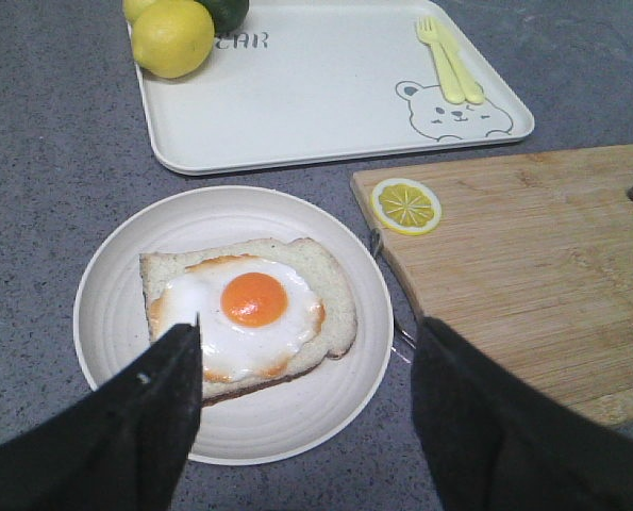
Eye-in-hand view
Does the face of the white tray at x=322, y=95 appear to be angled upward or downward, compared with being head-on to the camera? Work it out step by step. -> Normal (right, down, forward): x=0.17, y=-0.58, z=-0.79
Result: Upward.
